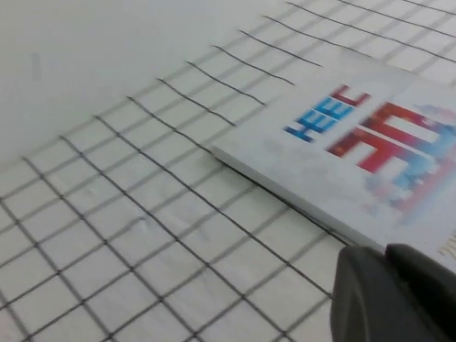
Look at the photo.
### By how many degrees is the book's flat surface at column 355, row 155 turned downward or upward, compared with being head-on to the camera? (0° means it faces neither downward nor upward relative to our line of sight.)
51° up

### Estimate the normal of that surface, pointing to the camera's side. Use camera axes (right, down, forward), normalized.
[-0.05, -0.76, -0.65]

